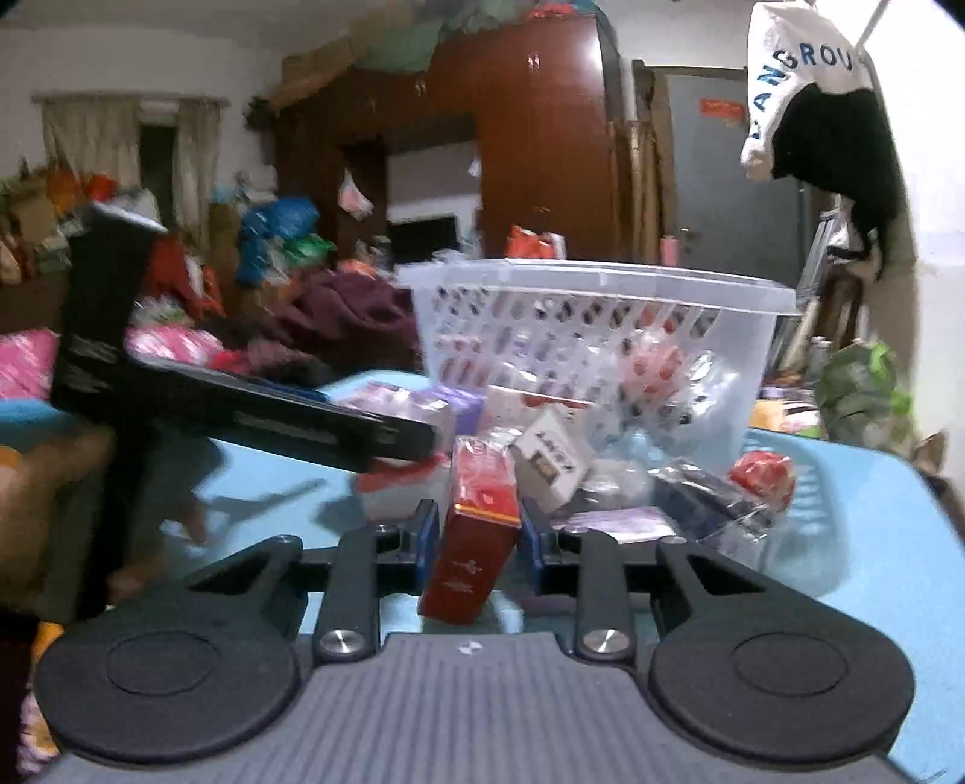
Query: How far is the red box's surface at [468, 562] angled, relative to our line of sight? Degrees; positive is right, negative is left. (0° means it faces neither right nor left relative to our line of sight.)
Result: -4
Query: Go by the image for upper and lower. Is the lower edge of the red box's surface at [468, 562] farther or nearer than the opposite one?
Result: Farther
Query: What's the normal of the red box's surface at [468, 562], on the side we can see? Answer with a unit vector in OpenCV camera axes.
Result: [-0.03, 0.36, -0.93]
